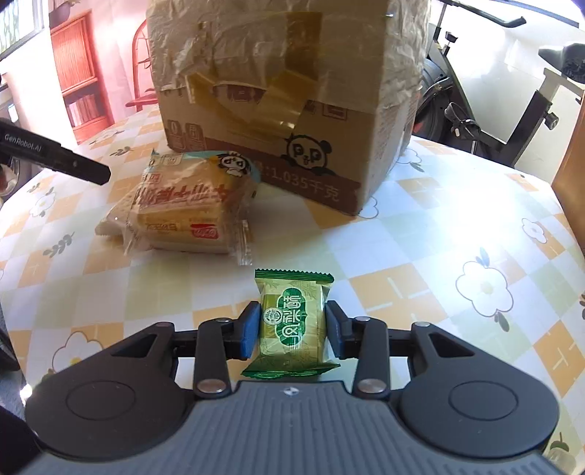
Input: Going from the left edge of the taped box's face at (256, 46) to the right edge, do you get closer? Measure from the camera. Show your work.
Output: Normal (right, down, forward): [-0.55, 0.59, -0.59]
Result: yes
